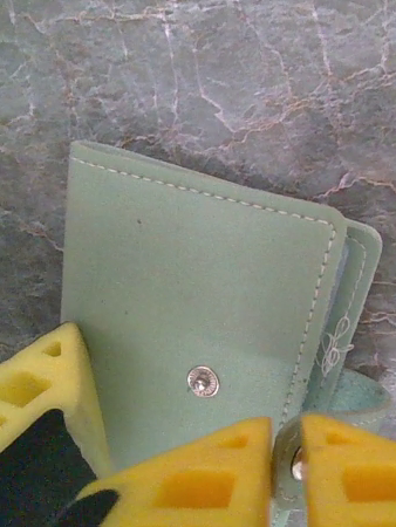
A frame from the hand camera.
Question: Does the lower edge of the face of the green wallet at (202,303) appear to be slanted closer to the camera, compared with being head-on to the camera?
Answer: No.

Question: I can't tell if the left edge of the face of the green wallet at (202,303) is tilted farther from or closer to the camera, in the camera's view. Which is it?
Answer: Farther from the camera.

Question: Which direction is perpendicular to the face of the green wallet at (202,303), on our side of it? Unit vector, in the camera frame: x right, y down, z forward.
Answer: x=-0.38, y=0.27, z=-0.89

